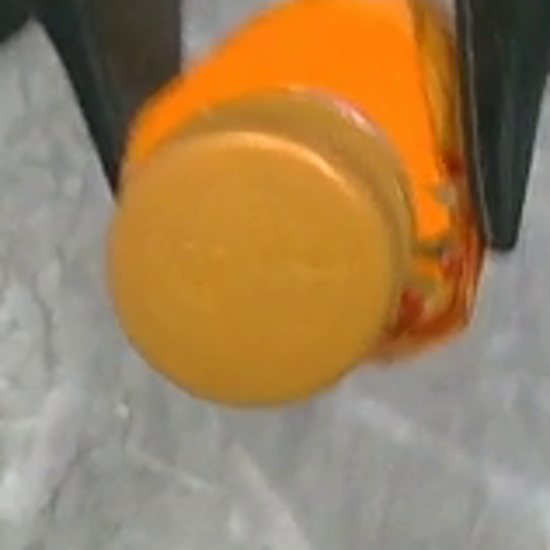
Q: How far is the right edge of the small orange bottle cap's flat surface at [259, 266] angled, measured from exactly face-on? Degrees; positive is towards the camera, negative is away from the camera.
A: 10
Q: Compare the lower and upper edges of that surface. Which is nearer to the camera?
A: the upper edge
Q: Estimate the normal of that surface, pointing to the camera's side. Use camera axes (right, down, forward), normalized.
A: x=-0.16, y=0.29, z=-0.94
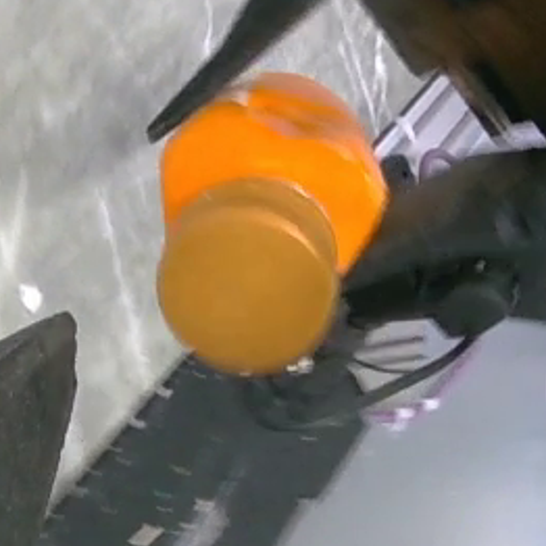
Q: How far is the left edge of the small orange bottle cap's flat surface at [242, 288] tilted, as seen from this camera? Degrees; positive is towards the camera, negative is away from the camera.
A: -7
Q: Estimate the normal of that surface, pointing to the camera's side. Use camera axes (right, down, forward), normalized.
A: x=-0.08, y=0.40, z=-0.91
